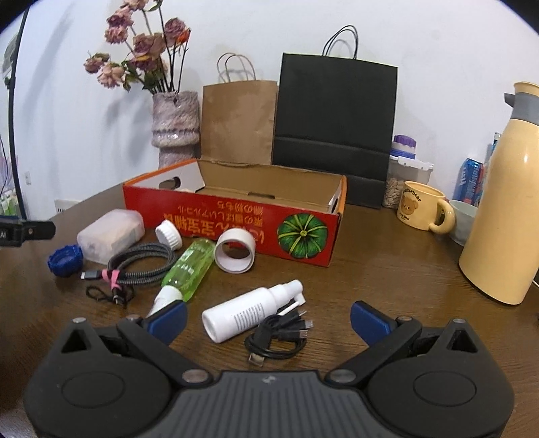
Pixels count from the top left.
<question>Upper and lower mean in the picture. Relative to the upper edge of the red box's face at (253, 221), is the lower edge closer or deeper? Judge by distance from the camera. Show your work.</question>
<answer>Normal (right, down, forward): [-0.29, 0.40, -0.87]
Result: deeper</answer>
